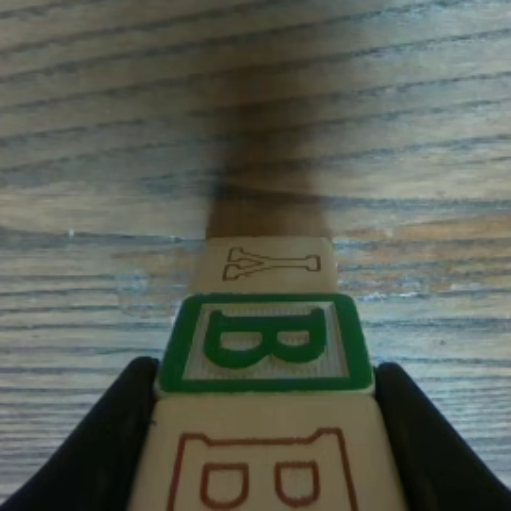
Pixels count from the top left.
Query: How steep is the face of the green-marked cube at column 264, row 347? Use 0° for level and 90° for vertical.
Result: 86°
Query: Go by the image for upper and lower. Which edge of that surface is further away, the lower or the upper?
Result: the upper edge
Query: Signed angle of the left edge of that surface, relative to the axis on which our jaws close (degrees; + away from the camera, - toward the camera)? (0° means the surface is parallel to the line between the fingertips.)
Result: -1
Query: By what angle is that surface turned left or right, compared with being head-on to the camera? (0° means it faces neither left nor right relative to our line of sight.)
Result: 1° right
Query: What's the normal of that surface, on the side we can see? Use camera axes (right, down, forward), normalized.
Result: [0.01, -0.90, -0.44]
